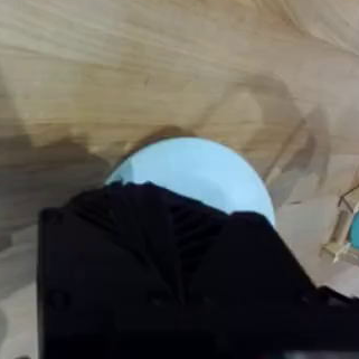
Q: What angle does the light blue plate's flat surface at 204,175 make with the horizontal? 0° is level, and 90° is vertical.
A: 32 degrees
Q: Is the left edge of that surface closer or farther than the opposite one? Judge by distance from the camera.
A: closer
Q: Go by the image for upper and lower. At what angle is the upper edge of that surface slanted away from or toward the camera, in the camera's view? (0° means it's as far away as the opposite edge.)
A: 6 degrees toward
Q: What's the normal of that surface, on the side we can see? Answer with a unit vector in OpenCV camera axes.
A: (0.49, 0.11, -0.87)
